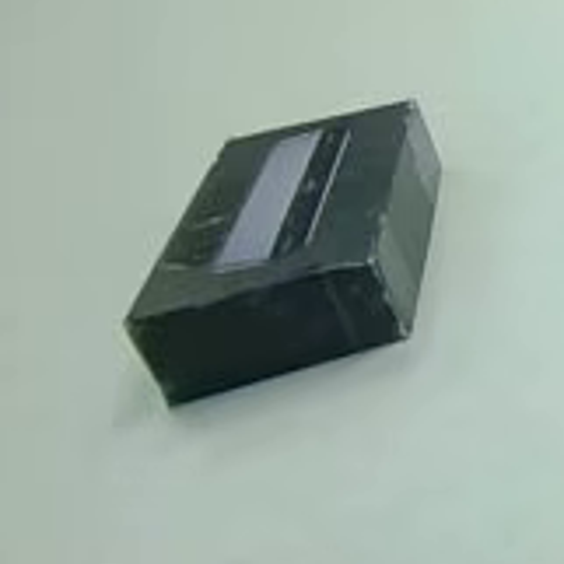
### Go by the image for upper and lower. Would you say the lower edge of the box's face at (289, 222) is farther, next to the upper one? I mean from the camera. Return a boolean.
False

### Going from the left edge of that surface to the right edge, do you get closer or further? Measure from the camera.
Closer.

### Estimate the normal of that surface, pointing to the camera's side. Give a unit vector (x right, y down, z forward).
x=-0.35, y=-0.84, z=-0.42

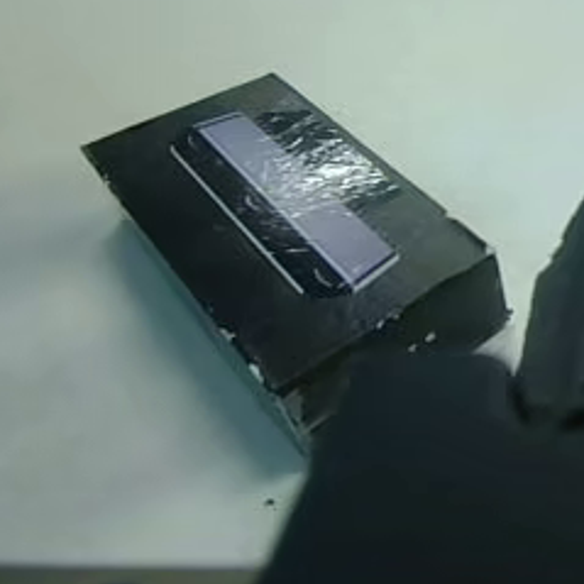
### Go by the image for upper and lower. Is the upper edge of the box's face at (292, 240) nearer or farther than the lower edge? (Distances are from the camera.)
Farther.

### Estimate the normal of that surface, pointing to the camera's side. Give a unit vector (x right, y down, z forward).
x=-0.28, y=-0.66, z=-0.70

